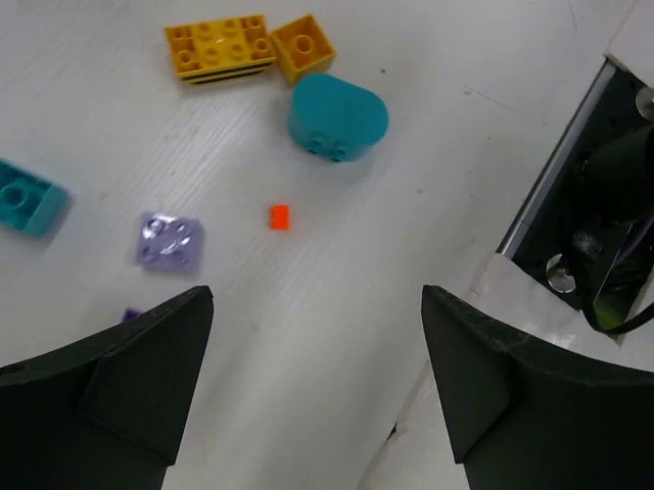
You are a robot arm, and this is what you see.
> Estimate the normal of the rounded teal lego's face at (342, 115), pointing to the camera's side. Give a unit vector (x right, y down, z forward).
[0.20, -0.08, -0.98]
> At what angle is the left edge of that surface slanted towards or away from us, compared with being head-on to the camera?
15 degrees towards us.
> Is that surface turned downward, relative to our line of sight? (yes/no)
No.
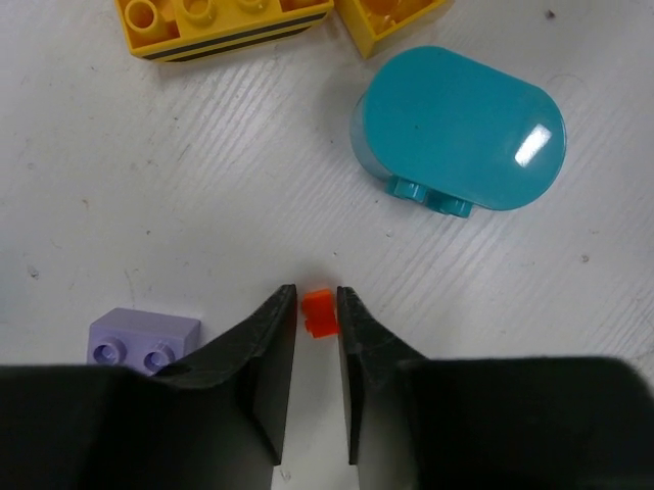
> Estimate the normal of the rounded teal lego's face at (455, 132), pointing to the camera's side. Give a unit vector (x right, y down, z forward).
[0.05, 0.15, -0.99]
